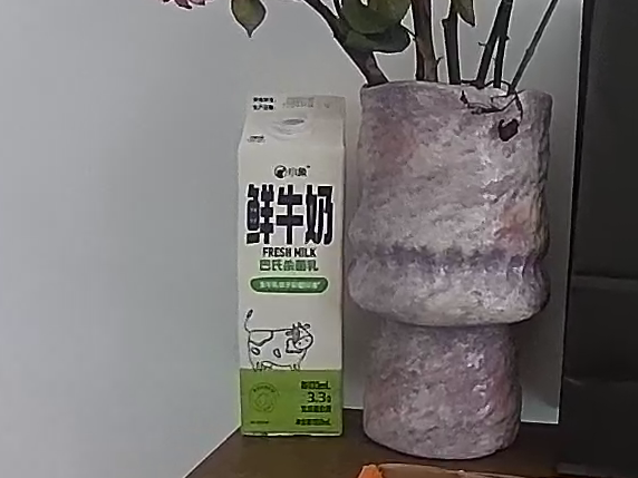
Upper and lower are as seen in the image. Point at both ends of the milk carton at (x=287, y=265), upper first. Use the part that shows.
(x=291, y=94) and (x=289, y=435)

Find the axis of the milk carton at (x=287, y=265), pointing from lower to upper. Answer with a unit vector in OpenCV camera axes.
[0.01, -0.99, -0.10]

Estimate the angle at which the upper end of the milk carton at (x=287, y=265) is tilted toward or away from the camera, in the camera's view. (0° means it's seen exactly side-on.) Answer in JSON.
{"direction": "toward", "degrees": 8}

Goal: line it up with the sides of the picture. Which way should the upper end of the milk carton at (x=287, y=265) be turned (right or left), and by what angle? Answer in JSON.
{"turn": "none", "degrees": 0}

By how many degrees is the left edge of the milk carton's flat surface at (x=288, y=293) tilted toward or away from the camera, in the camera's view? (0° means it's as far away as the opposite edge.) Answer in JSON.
{"direction": "away", "degrees": 6}

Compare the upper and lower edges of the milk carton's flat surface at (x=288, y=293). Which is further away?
Lower.

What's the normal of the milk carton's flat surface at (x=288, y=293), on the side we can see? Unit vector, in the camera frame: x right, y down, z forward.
[-0.06, 0.11, -0.99]

